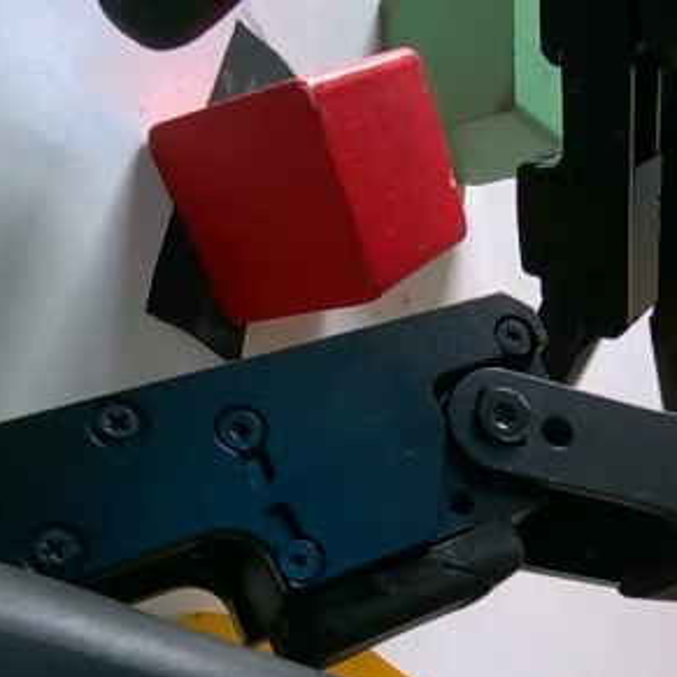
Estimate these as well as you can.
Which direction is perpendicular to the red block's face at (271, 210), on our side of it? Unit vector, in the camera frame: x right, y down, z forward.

(-0.54, 0.39, -0.74)

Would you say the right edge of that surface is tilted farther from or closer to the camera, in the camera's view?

closer

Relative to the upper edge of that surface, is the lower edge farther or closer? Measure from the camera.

farther

